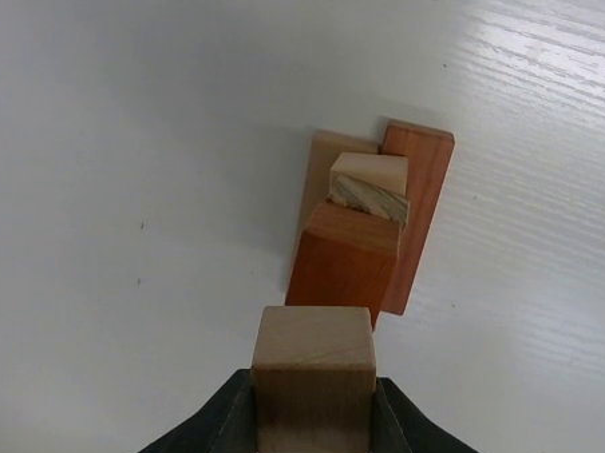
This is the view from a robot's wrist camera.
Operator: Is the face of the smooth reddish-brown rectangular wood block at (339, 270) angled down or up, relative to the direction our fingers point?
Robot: up
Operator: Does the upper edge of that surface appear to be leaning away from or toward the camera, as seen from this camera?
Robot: toward the camera
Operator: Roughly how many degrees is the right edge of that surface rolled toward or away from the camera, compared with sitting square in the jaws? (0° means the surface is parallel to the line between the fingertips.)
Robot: toward the camera by 12°
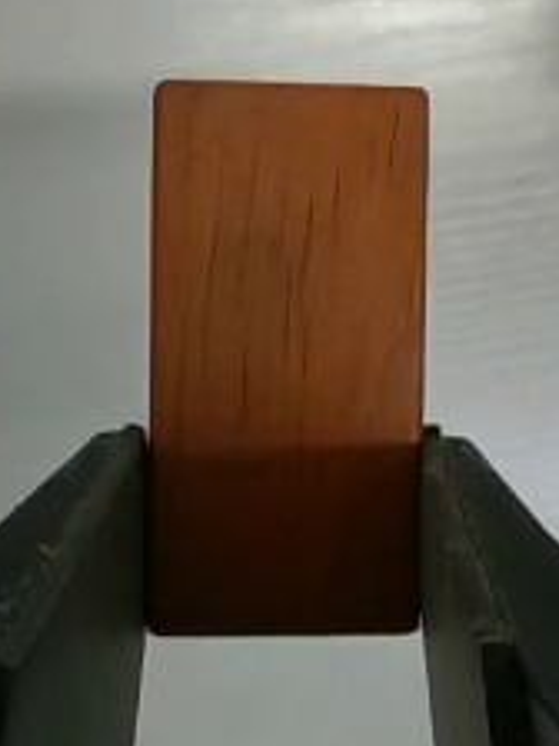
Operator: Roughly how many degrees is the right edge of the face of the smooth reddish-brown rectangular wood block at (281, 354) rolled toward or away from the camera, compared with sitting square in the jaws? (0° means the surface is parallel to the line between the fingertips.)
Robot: away from the camera by 4°
